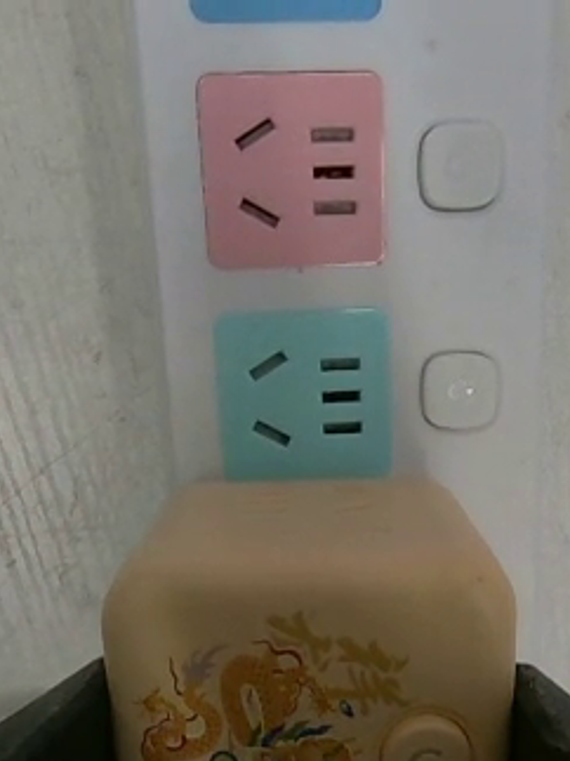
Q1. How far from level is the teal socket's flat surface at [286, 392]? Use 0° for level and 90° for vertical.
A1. 1°.

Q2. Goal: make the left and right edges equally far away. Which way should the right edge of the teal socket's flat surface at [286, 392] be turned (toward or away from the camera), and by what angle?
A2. Turn it 1° toward the camera.

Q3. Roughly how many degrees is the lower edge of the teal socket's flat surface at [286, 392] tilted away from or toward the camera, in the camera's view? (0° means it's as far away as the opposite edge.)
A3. 7° away.

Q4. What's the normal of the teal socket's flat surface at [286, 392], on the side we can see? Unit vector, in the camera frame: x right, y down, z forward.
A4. [0.02, 0.11, -0.99]

